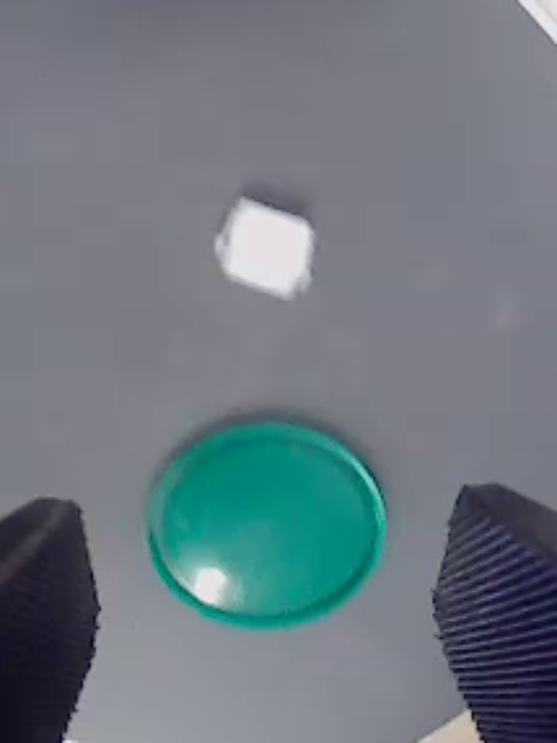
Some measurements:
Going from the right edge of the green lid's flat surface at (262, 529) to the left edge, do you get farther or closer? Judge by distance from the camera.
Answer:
Closer.
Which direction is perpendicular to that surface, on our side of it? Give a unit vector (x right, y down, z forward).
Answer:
[0.18, 0.05, -0.98]
